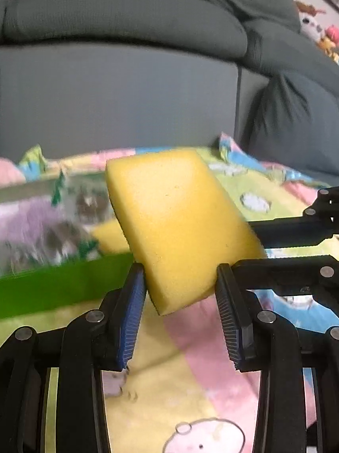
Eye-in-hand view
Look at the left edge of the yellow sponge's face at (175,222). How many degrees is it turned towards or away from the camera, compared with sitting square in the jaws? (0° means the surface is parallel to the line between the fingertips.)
14 degrees towards the camera.
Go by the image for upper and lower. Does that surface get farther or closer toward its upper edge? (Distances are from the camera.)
Farther.
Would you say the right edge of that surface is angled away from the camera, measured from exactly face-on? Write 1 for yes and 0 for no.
1
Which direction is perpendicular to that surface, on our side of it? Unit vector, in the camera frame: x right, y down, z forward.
(0.21, -0.52, -0.83)
